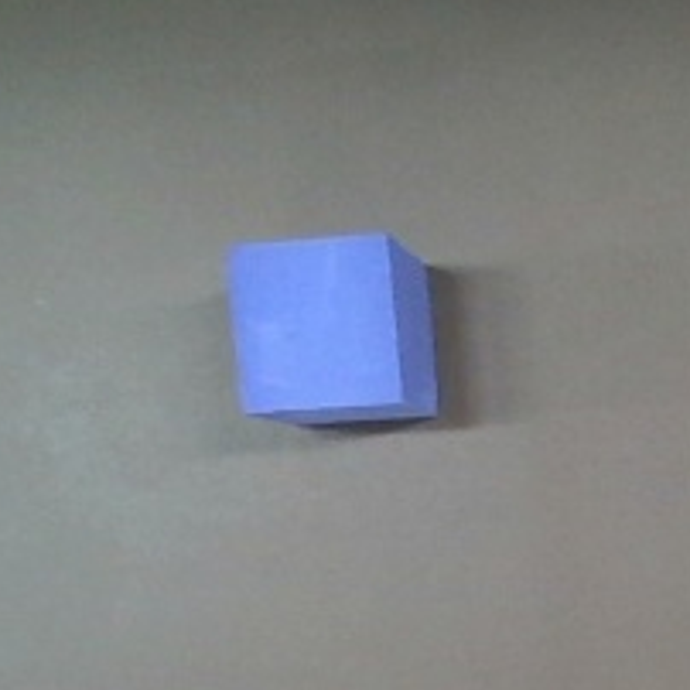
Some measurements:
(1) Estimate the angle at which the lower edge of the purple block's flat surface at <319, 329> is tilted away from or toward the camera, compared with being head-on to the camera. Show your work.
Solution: Normal (right, down, forward): (-0.27, -0.07, -0.96)
Result: toward the camera by 5°
